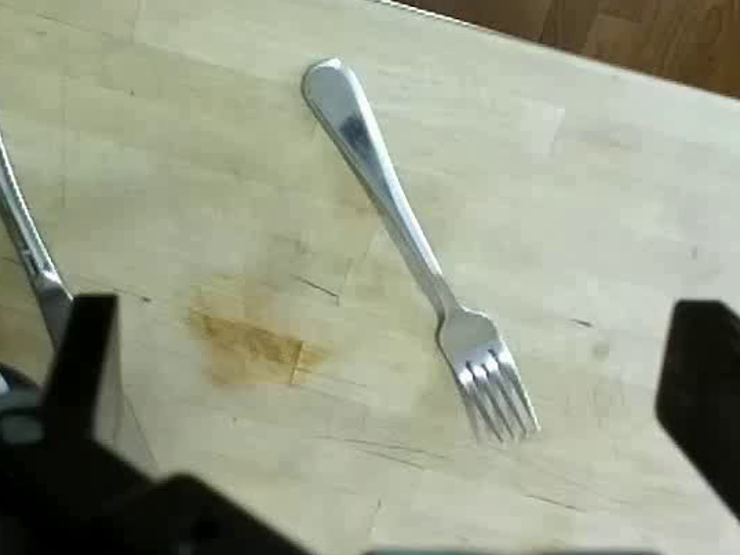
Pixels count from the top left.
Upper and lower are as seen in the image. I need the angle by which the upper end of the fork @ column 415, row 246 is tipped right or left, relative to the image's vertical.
28° left
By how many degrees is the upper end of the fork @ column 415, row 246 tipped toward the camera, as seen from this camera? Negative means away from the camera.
18
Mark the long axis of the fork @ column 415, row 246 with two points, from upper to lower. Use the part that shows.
column 315, row 61 and column 519, row 440
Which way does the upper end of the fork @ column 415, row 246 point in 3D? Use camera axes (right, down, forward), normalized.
(-0.45, -0.84, -0.31)
